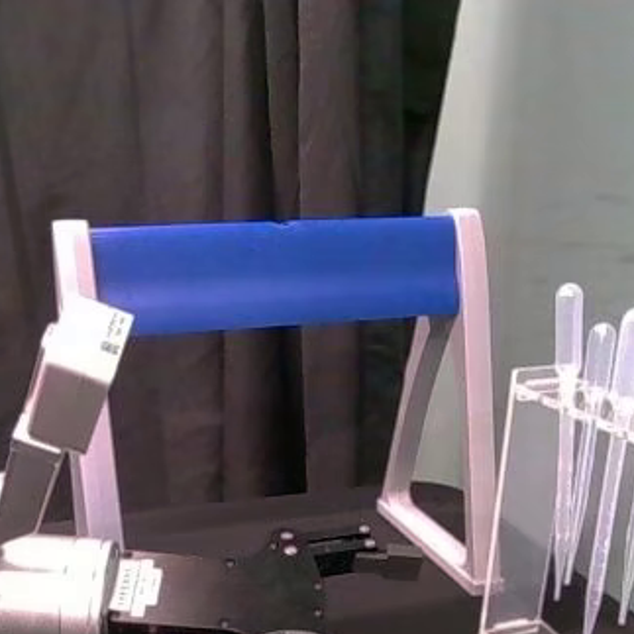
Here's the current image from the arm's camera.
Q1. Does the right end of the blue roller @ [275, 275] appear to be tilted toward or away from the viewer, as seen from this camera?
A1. away

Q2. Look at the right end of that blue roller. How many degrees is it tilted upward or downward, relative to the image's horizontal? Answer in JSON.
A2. {"direction": "up", "degrees": 3}

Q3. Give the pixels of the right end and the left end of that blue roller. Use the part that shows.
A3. [459, 266] and [95, 285]

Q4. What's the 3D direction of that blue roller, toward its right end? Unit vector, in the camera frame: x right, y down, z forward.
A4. (0.92, -0.05, 0.38)

